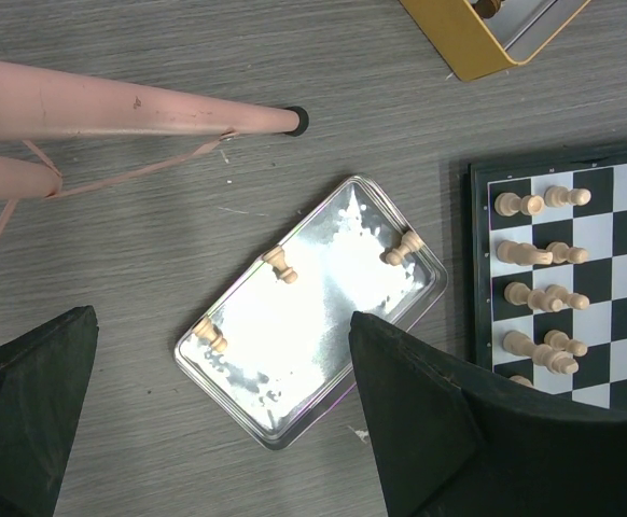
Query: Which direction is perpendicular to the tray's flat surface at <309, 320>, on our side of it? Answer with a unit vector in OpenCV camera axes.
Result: [0.32, 0.14, -0.94]
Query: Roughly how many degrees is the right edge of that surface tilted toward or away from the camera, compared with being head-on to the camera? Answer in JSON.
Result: {"direction": "away", "degrees": 19}
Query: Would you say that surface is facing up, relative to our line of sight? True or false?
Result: false
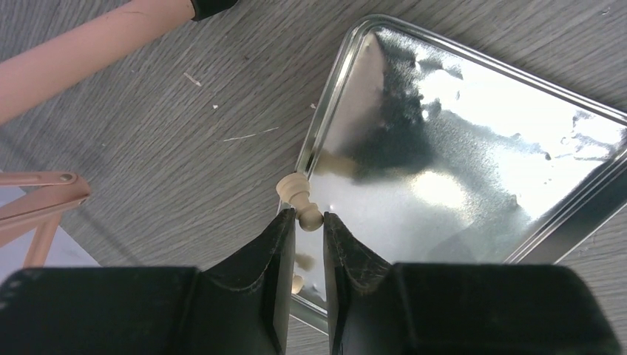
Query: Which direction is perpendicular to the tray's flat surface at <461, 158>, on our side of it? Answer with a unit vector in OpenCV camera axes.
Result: [-0.34, 0.49, -0.80]
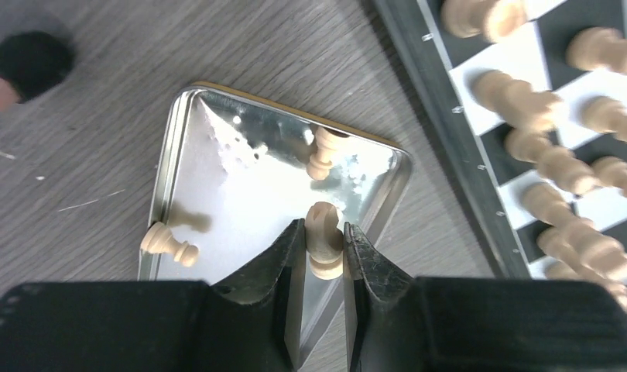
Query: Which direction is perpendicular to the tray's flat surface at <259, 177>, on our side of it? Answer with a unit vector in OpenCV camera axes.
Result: [0.07, 0.53, -0.85]
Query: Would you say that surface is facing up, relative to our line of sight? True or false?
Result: false
